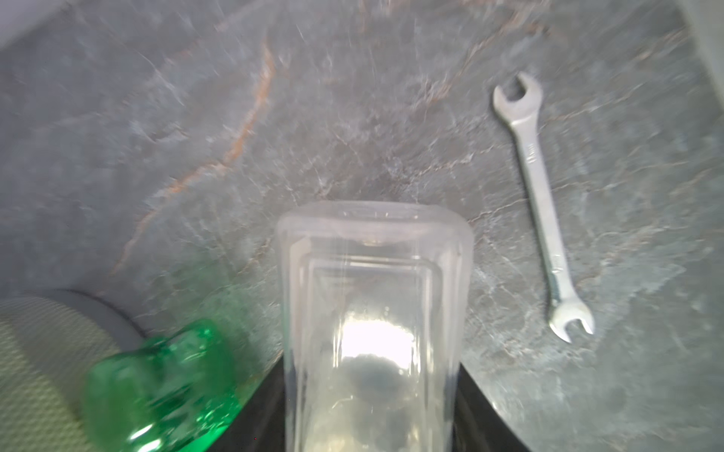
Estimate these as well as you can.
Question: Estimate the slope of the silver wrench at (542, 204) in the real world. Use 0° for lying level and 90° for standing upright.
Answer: 0 degrees

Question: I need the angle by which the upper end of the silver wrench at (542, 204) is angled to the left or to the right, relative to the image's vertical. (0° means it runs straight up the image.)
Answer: 13 degrees left

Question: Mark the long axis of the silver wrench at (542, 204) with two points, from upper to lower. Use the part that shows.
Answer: (511, 76) and (575, 343)

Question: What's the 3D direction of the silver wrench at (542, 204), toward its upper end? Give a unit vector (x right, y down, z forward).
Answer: (-0.21, -0.98, 0.02)

